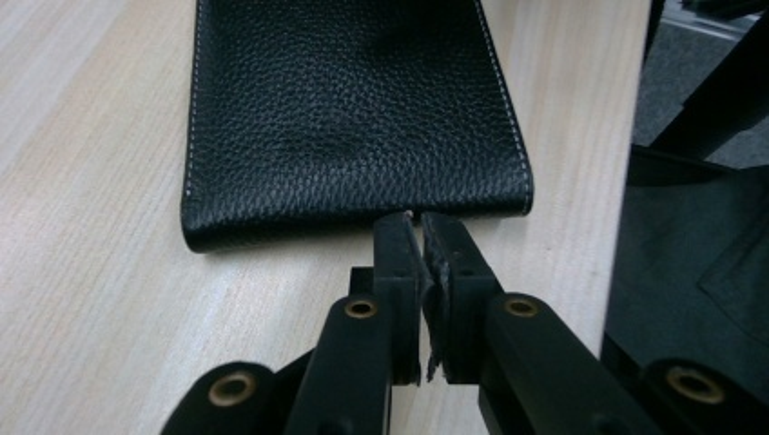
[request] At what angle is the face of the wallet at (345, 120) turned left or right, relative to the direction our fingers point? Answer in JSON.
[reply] {"direction": "right", "degrees": 1}
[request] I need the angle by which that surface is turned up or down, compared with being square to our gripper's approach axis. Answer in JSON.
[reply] {"direction": "up", "degrees": 40}
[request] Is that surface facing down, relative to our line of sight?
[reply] Nope.
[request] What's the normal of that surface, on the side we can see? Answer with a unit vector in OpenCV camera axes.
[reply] [0.02, -0.38, -0.93]
